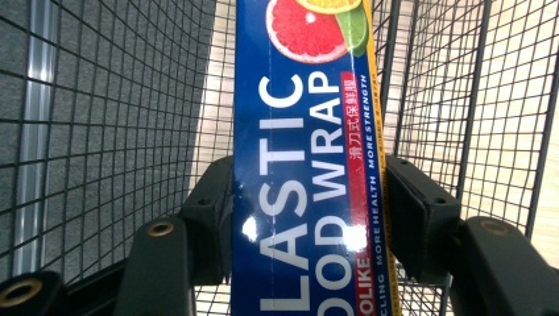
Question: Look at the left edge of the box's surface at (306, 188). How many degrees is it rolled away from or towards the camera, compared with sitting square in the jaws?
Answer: 5° away.

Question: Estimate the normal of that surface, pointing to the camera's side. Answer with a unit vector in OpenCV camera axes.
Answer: (-0.09, -0.13, -0.99)

